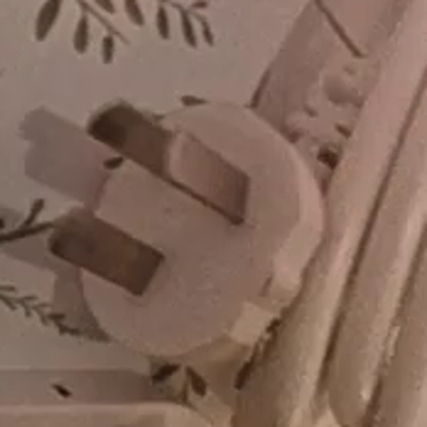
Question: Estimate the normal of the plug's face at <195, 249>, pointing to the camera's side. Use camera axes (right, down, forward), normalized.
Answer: [-0.51, -0.31, -0.80]

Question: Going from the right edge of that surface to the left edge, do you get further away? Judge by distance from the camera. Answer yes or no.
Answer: yes

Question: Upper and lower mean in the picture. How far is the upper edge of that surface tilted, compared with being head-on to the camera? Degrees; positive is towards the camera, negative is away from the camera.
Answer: -19

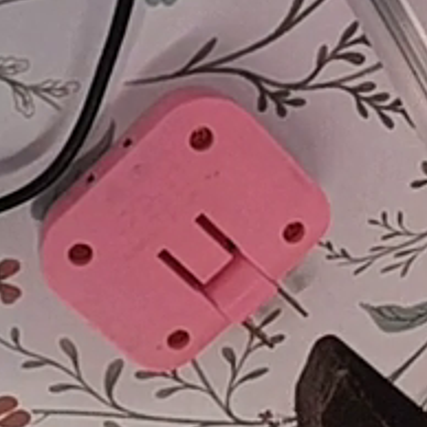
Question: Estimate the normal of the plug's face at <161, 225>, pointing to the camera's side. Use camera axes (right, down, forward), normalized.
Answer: [0.25, 0.34, -0.91]

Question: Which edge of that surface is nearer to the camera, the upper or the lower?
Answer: upper

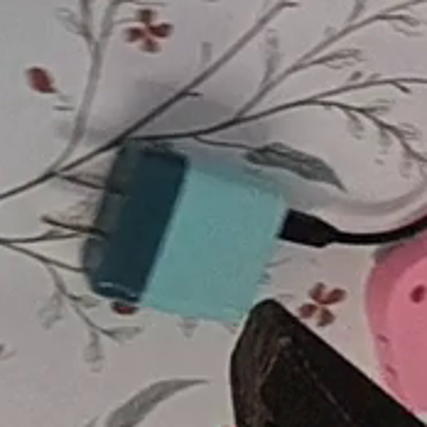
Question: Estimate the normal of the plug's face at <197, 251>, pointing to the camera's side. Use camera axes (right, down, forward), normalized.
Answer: [0.35, 0.23, -0.91]

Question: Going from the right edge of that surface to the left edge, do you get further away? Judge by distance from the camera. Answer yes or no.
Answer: no

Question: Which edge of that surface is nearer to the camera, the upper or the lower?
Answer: upper

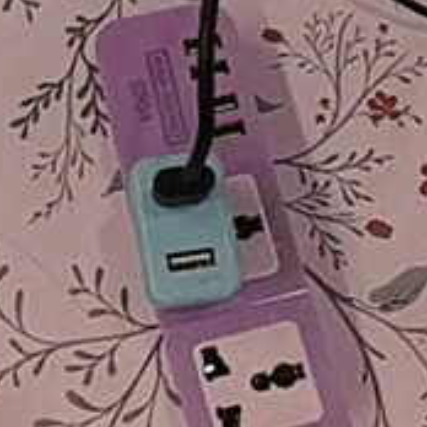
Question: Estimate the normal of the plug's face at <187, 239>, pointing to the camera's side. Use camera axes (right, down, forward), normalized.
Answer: [0.08, -0.07, -0.99]

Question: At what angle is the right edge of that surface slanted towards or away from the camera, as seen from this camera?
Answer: 3 degrees away

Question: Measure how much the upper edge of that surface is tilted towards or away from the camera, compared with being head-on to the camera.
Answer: 2 degrees away

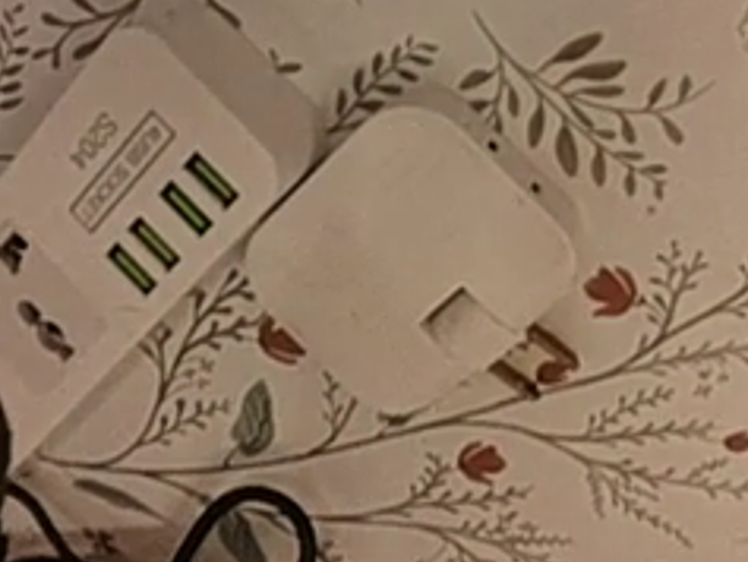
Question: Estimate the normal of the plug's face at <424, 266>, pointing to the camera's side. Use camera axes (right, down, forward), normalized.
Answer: [-0.26, 0.43, -0.86]

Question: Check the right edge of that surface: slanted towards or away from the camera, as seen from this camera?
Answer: towards

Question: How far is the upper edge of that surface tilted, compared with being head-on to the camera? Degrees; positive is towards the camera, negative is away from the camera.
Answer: 26

